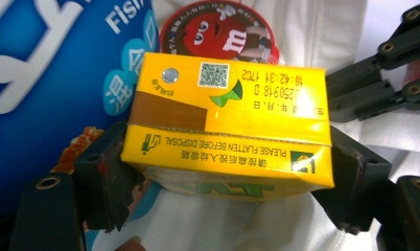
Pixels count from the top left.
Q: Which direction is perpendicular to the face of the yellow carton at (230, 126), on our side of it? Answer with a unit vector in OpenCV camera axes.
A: (0.00, -0.24, -0.97)
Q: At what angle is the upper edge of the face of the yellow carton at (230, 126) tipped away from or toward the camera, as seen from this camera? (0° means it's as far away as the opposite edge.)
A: Away from the camera by 14 degrees
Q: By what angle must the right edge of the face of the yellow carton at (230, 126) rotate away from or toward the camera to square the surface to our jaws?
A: Turn it away from the camera by 3 degrees
